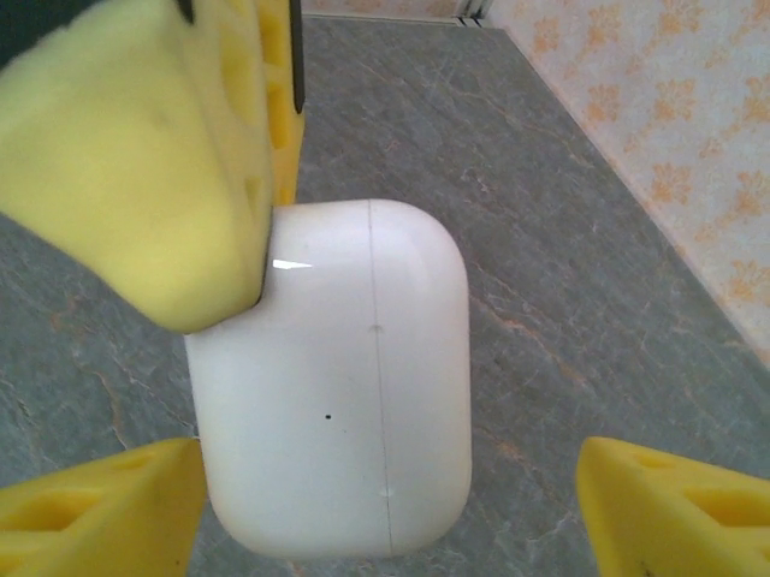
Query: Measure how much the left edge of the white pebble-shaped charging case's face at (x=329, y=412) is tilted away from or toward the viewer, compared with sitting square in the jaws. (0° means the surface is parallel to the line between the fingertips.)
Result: 1 deg toward
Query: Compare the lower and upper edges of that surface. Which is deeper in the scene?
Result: lower
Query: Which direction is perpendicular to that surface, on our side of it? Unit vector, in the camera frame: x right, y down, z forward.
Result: x=0.01, y=0.14, z=-0.99
